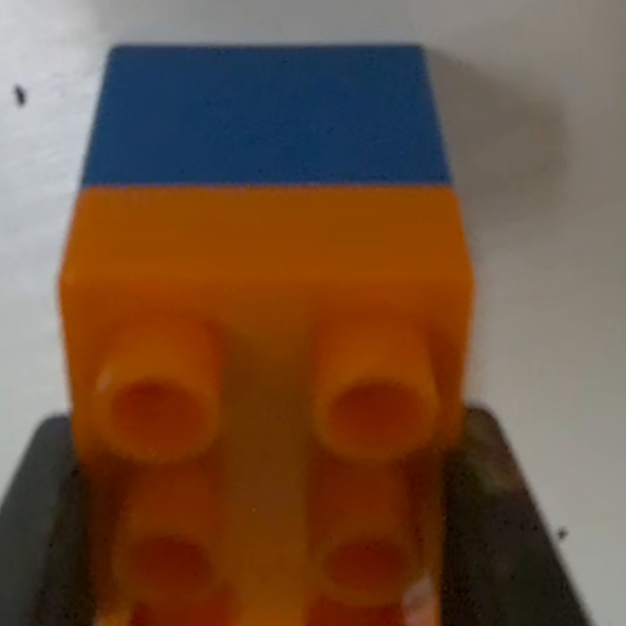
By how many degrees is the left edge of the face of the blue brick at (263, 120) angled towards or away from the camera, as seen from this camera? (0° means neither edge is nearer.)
2 deg towards
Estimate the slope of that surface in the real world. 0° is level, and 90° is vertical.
89 deg
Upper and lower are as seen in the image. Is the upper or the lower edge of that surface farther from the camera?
upper
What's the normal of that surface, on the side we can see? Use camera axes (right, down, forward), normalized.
[0.05, -0.68, -0.73]
